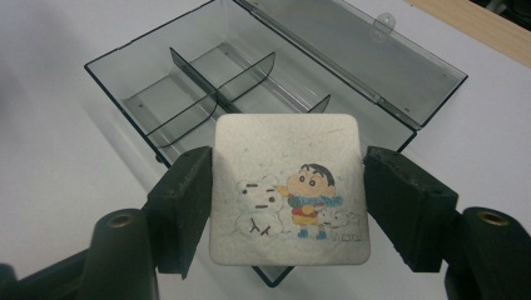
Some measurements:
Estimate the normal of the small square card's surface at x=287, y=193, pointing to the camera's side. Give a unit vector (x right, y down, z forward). [-0.03, -0.29, -0.96]
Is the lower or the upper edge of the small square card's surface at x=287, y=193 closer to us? Lower.
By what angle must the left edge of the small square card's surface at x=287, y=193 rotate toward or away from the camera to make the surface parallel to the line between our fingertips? Turn it 2 degrees toward the camera.
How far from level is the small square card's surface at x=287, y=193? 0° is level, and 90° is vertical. 11 degrees.
